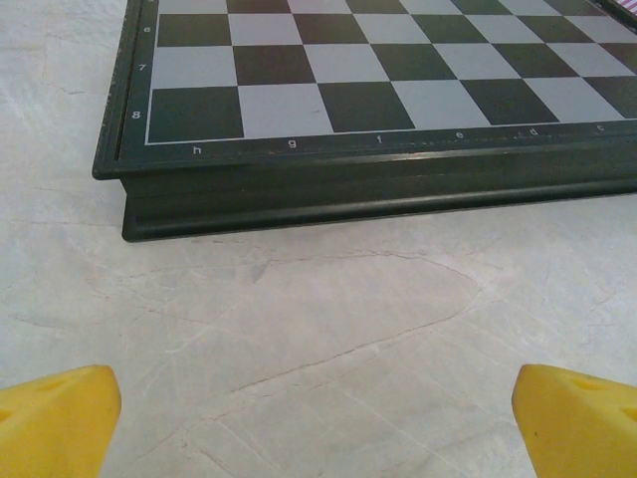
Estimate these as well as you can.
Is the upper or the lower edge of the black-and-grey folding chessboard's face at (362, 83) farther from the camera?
Upper.

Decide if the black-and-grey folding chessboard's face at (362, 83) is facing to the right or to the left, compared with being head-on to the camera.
Right.

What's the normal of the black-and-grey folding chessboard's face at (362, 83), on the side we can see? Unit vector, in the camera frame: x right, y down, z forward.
[0.10, -0.60, -0.79]

